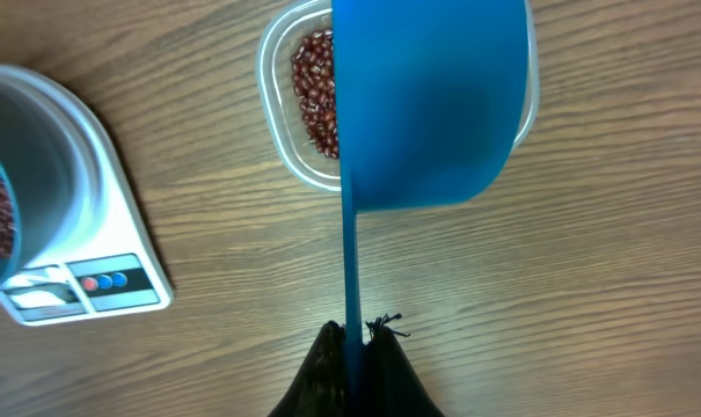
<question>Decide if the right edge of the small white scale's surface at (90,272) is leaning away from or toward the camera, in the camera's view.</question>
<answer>Toward the camera.</answer>
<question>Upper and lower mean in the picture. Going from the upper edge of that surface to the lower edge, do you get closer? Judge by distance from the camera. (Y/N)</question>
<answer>N</answer>
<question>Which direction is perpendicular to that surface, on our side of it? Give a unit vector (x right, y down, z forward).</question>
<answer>(-0.07, 0.39, -0.92)</answer>
